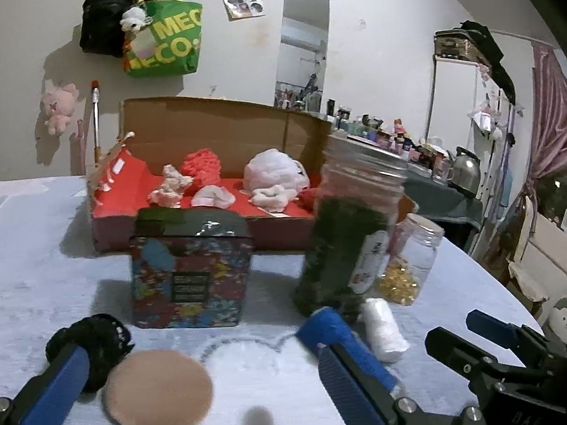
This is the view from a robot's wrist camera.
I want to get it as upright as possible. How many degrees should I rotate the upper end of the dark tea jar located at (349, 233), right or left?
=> turn it 4° right
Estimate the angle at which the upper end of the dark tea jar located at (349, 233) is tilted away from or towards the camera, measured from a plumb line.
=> 4° away
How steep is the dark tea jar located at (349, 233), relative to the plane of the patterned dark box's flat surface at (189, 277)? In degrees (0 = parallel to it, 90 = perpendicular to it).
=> 3°
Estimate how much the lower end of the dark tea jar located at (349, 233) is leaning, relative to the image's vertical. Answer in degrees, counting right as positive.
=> -14
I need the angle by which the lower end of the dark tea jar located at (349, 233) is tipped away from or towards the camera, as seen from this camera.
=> 18° away
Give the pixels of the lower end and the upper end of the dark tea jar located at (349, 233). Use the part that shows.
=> (322, 321) and (367, 143)
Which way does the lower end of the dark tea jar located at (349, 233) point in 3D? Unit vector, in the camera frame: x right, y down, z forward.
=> [-0.16, 0.95, 0.26]
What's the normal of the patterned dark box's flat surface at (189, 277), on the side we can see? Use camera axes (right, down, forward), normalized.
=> [0.36, 0.36, -0.86]
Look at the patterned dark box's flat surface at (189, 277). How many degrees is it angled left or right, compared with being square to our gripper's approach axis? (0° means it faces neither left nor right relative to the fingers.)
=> 6° right
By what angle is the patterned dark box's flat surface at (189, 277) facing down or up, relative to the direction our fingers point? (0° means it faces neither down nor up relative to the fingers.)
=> 16° down
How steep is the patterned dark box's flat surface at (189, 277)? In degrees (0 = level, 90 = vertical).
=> 87°
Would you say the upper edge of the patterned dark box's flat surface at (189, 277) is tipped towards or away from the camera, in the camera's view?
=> towards
